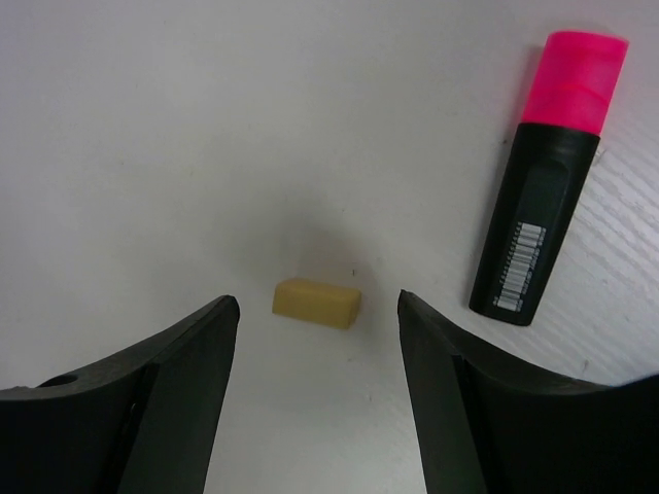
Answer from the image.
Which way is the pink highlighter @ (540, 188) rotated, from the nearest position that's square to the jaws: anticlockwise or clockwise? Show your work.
Ends: upper (589, 32); lower (499, 320)
Axis, lower to upper (right, down, forward): x=0.22, y=-0.96, z=-0.17
Fingers: x=0.00, y=-0.76, z=0.65
Result: Clockwise.
